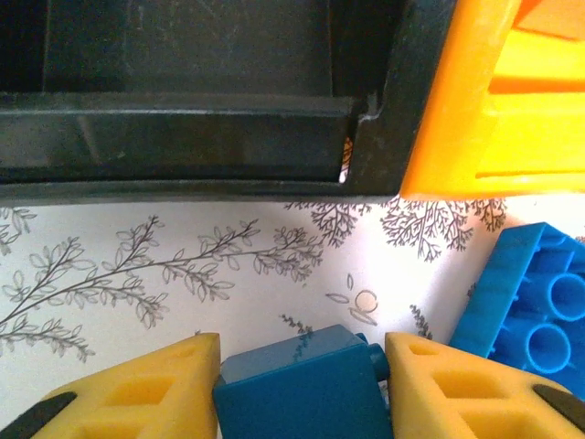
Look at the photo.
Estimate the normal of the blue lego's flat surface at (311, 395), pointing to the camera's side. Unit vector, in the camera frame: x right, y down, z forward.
x=0.08, y=-0.12, z=-0.99

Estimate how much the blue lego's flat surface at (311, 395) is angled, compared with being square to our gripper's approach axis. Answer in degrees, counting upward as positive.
33

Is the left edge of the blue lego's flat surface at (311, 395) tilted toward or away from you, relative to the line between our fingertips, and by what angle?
toward by 6 deg

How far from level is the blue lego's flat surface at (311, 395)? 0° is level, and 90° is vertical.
1 deg

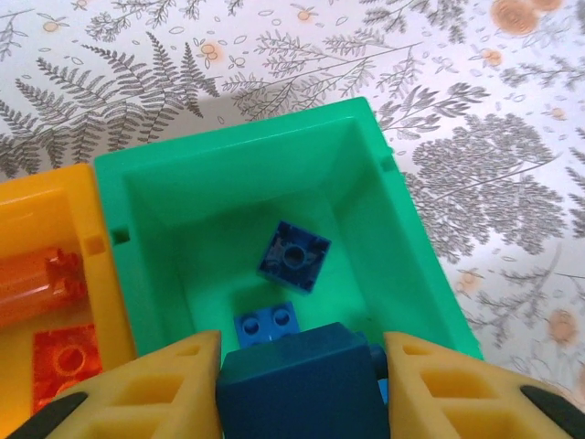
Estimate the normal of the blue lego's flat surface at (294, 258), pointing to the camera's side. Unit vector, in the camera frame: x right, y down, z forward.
x=0.14, y=-0.28, z=-0.95

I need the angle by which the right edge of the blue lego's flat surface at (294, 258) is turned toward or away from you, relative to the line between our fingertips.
away by 9 deg

